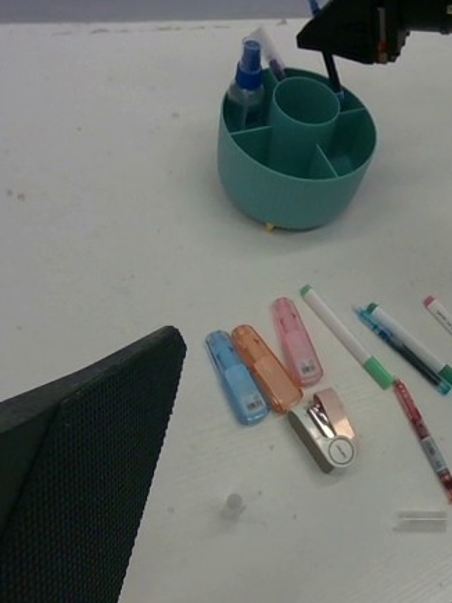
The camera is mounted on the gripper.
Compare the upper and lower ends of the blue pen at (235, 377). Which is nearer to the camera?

the lower end

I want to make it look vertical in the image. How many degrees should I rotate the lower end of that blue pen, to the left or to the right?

turn it 25 deg to the left

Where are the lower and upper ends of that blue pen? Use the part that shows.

(257, 422) and (214, 332)

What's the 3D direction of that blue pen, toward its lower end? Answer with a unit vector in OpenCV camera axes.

(0.39, 0.80, -0.45)

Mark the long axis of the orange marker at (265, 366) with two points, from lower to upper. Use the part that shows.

(292, 407) and (237, 326)

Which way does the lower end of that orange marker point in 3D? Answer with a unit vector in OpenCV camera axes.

(0.50, 0.75, -0.43)

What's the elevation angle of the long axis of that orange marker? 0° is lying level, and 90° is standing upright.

3 deg

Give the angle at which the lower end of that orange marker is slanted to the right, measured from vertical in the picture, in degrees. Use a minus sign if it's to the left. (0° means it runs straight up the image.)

34

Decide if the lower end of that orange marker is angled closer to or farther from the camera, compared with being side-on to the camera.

closer to the camera

